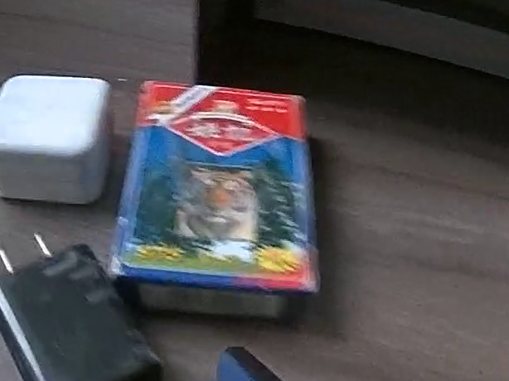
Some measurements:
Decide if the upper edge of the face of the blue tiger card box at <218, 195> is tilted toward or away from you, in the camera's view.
Away from me.

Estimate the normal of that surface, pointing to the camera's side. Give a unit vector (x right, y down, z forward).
x=0.12, y=-0.67, z=-0.73

